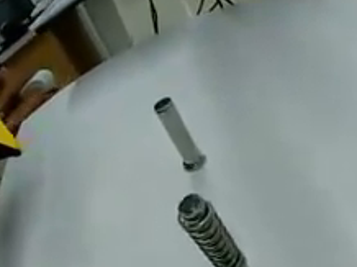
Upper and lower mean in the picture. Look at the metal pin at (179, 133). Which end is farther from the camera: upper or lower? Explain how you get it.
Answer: Ends: upper (160, 99); lower (198, 168)
Axis, lower to upper (right, down, forward): (-0.41, -0.71, -0.57)
Result: lower
